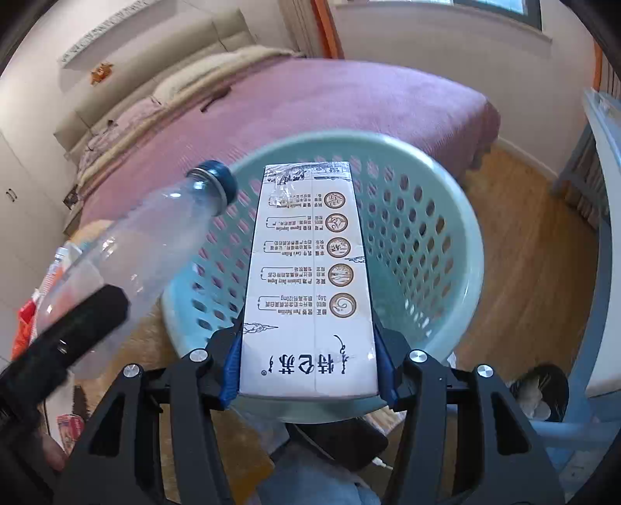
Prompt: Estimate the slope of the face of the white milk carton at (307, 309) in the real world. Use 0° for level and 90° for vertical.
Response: 12°.

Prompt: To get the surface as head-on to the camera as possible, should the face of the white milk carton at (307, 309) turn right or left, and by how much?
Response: Turn it 2° right.

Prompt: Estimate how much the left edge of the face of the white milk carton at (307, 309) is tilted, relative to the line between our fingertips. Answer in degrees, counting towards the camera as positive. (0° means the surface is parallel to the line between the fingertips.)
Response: -1

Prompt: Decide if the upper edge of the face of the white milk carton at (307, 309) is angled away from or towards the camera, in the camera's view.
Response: Away.

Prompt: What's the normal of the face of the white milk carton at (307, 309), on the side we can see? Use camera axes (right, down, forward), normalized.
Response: [-0.02, -0.54, -0.84]

